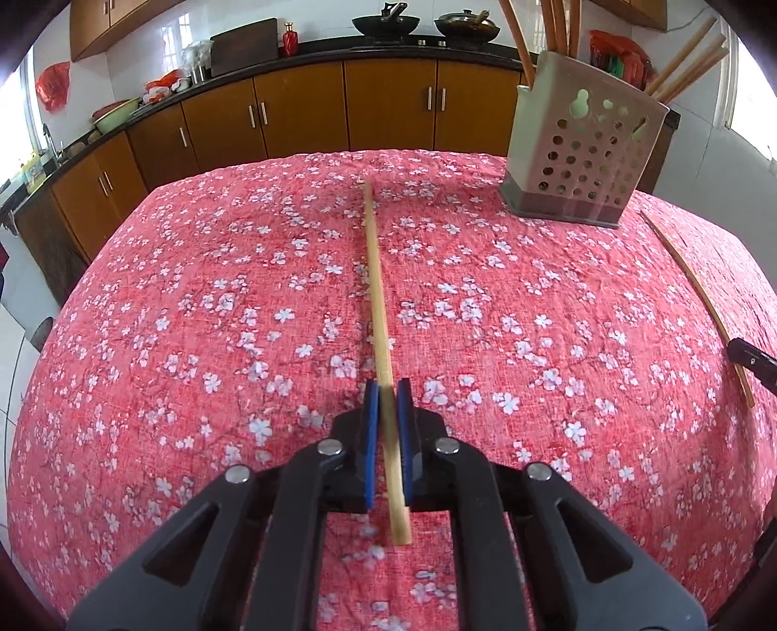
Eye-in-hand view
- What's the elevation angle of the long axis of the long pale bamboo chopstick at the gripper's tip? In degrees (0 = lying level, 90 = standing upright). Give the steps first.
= Ends: upper (367,179); lower (401,545)
Axis, lower to upper (right, down, forward): [-0.09, -0.76, 0.64]
Up: [0.00, -0.62, -0.78]
Result: 2 deg.
